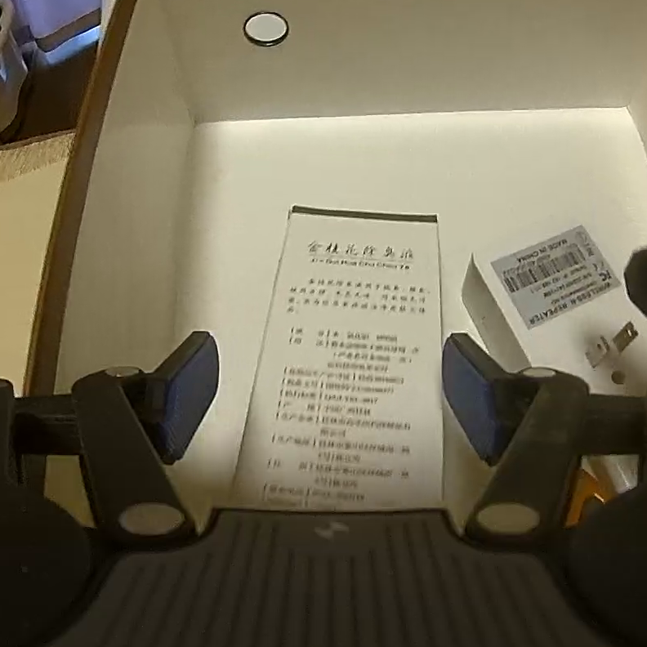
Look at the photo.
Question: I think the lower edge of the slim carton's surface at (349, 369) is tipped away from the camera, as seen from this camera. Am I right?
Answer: no

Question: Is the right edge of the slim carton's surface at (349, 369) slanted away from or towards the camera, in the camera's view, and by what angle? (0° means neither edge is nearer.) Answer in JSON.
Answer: {"direction": "away", "degrees": 3}

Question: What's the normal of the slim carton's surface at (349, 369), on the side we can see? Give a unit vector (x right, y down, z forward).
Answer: x=0.02, y=-0.60, z=-0.80

